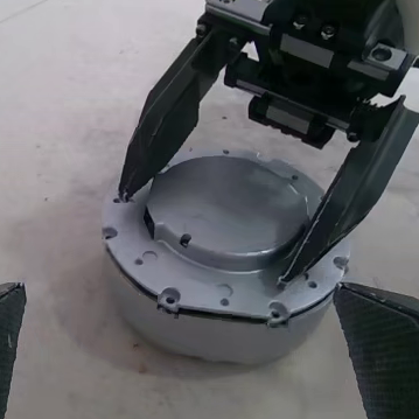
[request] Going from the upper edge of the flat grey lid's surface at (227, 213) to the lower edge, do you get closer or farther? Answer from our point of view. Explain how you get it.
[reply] Normal (right, down, forward): x=0.05, y=-0.75, z=-0.66
Result: closer
